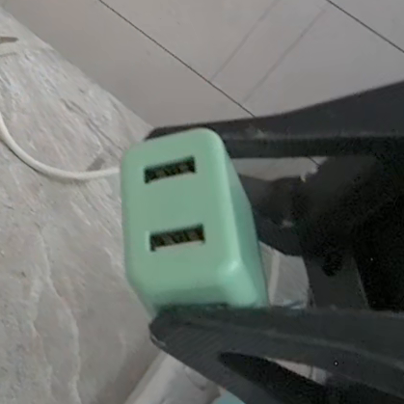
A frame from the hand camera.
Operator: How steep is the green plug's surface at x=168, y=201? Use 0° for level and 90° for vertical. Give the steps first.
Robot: Normal (right, down, forward): (-0.18, -0.52, -0.83)
Up: (0.61, -0.65, -0.45)
Result: 52 degrees
